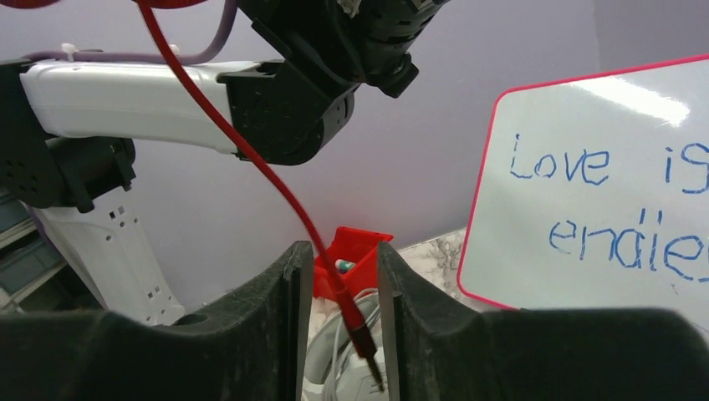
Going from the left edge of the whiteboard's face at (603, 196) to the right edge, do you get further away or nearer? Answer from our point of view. Nearer
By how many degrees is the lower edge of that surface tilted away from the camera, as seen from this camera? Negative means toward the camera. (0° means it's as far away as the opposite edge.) -14
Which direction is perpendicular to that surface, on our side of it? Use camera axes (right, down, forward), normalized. x=-0.78, y=-0.22, z=-0.59
